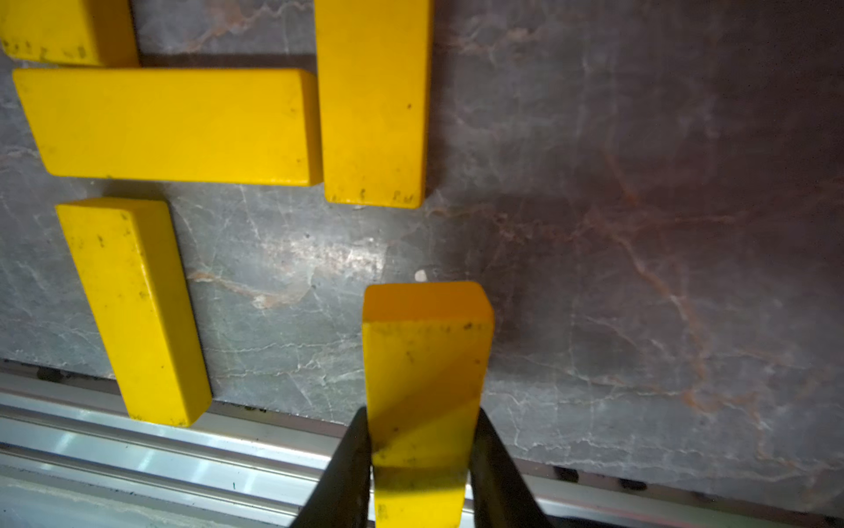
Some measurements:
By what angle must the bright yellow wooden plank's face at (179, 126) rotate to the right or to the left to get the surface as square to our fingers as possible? Turn it 4° right
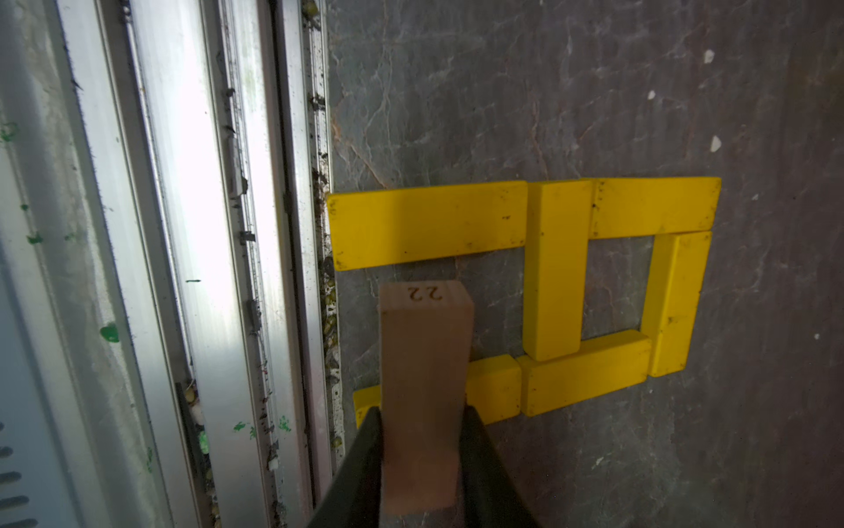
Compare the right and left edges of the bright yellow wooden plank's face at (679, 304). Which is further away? Right
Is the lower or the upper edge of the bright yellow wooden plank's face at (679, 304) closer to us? Upper
